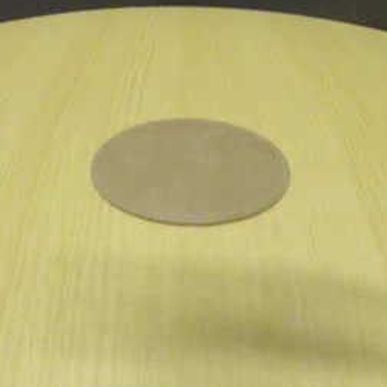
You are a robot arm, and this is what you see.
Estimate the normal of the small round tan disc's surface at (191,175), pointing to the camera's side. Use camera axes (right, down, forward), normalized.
(0.04, -0.73, -0.68)

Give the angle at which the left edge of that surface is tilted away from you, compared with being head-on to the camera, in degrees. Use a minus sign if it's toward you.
-3

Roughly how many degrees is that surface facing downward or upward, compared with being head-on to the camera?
upward by 49 deg

